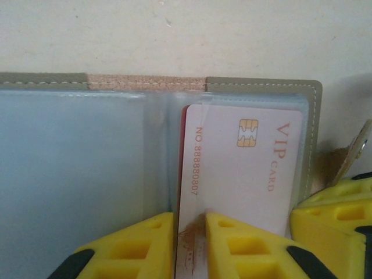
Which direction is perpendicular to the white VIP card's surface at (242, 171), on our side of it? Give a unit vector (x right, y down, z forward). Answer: [0.28, 0.19, -0.94]
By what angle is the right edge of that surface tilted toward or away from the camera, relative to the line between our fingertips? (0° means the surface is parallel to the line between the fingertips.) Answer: 17 degrees away from the camera
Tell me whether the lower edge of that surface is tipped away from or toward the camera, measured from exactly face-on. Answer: Away from the camera
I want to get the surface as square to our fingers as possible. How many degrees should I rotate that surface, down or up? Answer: Turn it 14 degrees down
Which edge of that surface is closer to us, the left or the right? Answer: The left edge
